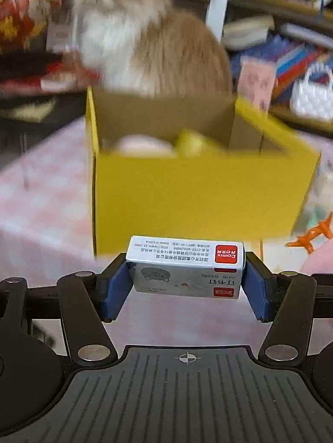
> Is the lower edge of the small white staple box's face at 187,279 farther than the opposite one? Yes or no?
yes
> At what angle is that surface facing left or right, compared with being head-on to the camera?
left by 9°
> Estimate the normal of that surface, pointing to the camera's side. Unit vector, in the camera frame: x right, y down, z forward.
x=-0.17, y=0.55, z=-0.82
